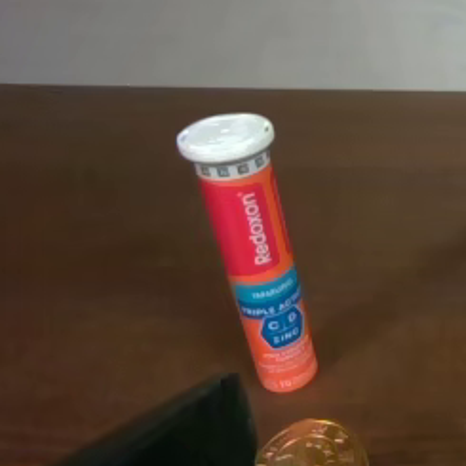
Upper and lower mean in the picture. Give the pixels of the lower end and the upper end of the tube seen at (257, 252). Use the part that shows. (292, 390) and (224, 114)
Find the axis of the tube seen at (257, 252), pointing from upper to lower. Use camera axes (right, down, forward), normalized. [0.20, 0.79, 0.57]
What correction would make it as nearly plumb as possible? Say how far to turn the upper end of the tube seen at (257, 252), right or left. turn it left by 1 deg
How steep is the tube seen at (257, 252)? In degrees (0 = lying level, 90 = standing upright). 87 deg
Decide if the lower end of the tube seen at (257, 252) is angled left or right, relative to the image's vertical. right
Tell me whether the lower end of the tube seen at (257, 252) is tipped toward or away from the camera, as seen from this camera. away
